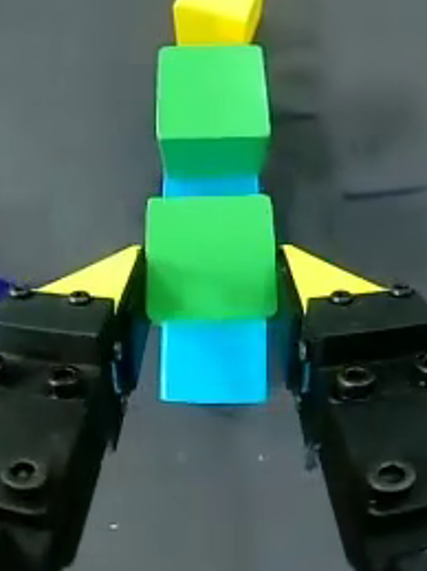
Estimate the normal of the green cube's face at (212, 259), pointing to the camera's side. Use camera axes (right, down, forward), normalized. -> x=0.01, y=-0.13, z=-0.99
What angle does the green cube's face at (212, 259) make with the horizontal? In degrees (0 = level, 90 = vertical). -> 1 deg.
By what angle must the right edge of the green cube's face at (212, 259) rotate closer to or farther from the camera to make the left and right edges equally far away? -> 0 deg.
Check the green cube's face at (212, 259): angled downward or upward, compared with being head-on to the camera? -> Upward.
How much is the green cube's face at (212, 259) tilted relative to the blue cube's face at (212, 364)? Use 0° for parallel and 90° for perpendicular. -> 2 deg.
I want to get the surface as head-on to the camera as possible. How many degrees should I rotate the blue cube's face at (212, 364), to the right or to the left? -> Turn it to the right by 1 deg.
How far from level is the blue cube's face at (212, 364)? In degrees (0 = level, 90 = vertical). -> 1 deg.
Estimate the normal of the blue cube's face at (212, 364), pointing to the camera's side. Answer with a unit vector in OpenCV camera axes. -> x=-0.02, y=-0.11, z=-0.99
